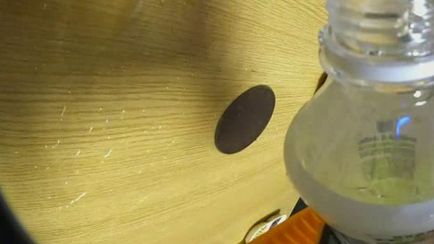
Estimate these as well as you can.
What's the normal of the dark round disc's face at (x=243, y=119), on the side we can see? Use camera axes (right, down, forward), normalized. x=0.64, y=0.54, z=-0.54
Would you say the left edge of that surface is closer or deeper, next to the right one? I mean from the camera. closer
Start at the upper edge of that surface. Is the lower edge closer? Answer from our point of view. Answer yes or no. no
